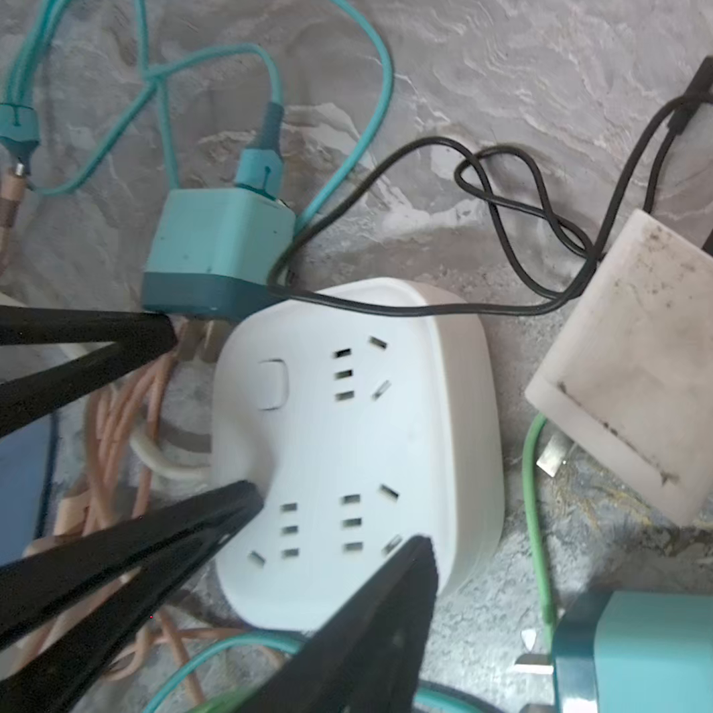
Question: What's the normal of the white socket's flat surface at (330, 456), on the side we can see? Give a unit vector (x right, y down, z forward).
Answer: x=-0.72, y=-0.04, z=-0.70

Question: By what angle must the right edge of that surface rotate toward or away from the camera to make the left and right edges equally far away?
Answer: Turn it away from the camera by 48 deg.

